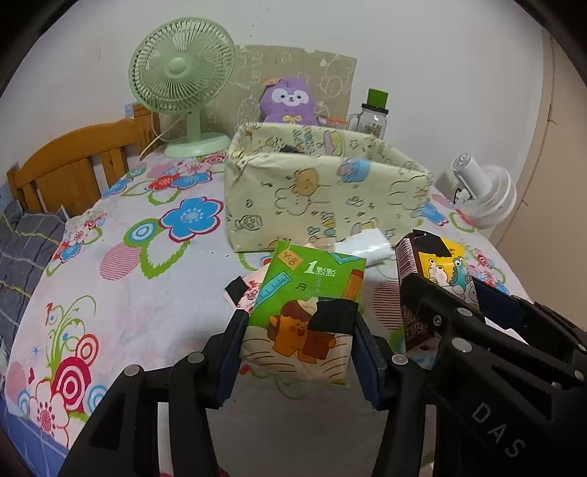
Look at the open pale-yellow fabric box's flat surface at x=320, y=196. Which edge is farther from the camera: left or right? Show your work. Normal (right, down, forward): [0.16, 0.65, -0.74]
Result: Right
